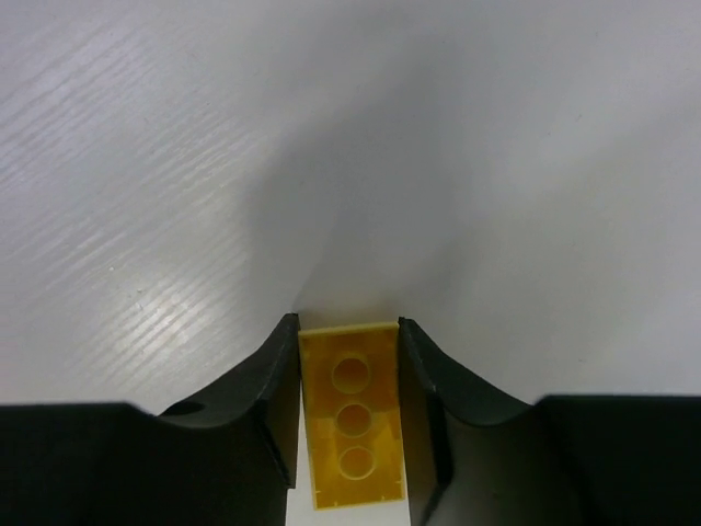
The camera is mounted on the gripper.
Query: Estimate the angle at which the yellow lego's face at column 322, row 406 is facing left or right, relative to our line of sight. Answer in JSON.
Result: {"direction": "right", "degrees": 2}
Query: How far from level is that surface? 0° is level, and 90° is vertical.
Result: 13 degrees
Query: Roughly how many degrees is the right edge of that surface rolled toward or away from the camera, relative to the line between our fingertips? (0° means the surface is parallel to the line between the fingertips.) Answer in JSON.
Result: {"direction": "away", "degrees": 6}
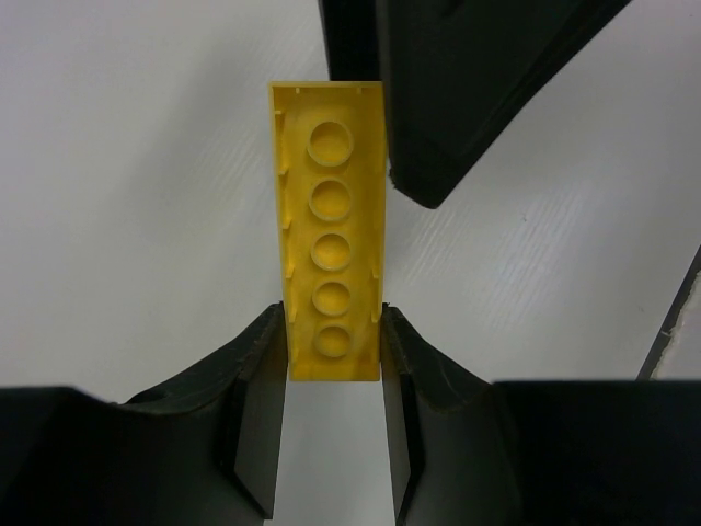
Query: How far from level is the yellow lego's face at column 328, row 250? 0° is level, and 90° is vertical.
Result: 23 degrees
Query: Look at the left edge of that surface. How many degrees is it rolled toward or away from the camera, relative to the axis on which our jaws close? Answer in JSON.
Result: {"direction": "toward", "degrees": 3}
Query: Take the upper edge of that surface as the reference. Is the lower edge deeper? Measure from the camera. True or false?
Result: true
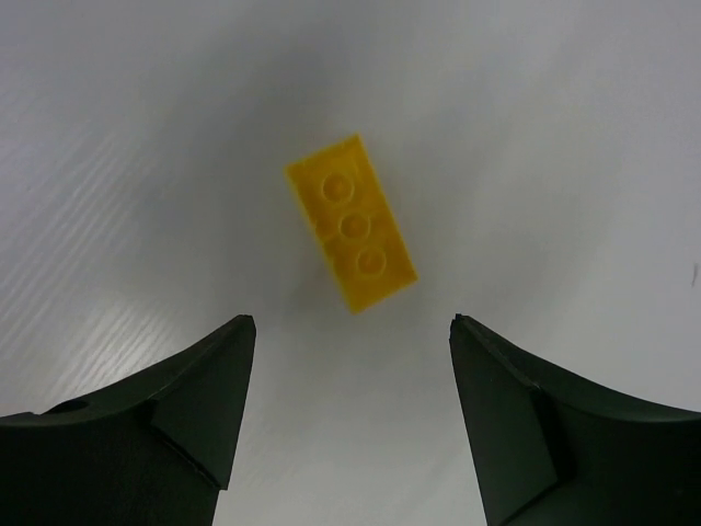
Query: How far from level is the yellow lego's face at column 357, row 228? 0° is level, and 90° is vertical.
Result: 2 degrees
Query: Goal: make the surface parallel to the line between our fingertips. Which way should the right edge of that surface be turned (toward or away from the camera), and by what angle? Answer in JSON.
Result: {"turn": "toward", "degrees": 13}
